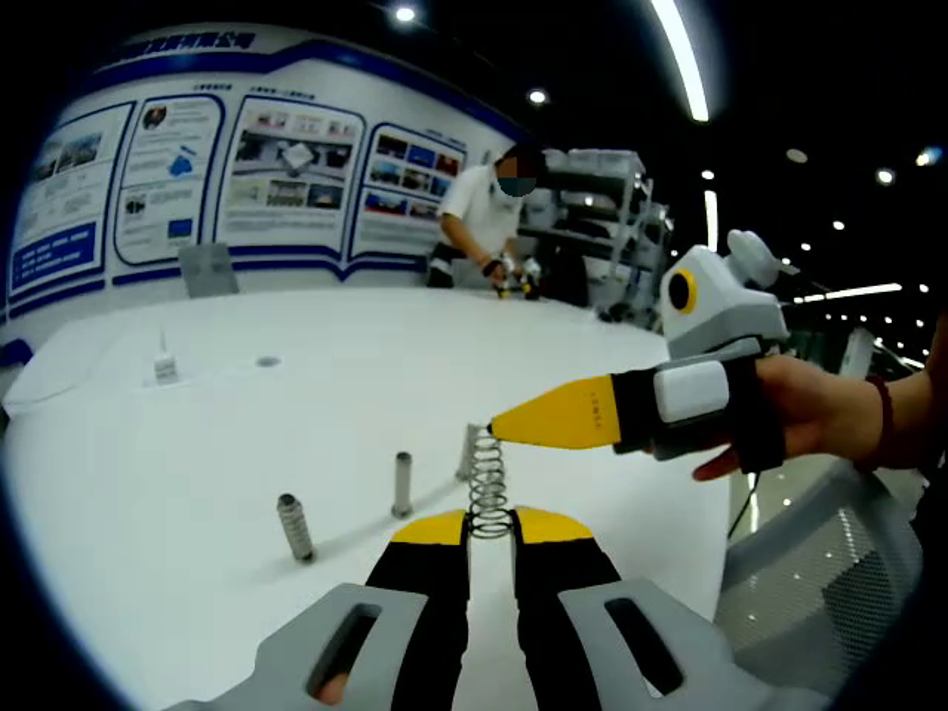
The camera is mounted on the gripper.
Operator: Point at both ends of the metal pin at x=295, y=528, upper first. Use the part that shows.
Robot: x=285, y=494 and x=307, y=561
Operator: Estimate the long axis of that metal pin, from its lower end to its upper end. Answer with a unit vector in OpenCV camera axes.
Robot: x=0.17, y=-0.94, z=-0.31
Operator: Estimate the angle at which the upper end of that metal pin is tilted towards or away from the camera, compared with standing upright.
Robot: 1 degree away
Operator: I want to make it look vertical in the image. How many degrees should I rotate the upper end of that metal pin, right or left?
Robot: turn it 18 degrees right
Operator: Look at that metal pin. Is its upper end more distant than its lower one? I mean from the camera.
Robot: no
